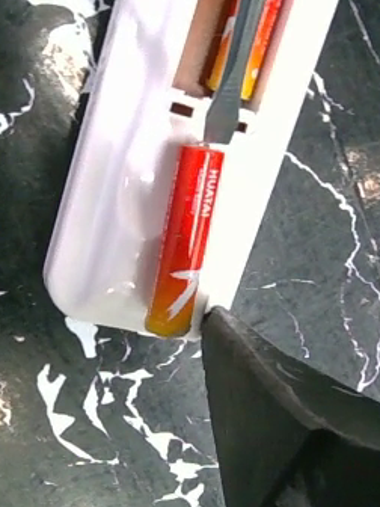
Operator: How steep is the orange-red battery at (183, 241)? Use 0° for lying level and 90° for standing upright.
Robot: 2°
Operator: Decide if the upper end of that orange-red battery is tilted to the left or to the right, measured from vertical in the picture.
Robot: to the right
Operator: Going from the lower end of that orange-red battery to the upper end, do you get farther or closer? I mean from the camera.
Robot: closer
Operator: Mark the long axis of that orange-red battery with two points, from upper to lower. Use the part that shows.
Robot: (201, 145) and (165, 337)
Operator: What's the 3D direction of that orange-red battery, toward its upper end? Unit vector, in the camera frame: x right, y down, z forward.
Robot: x=0.18, y=-0.94, z=-0.28
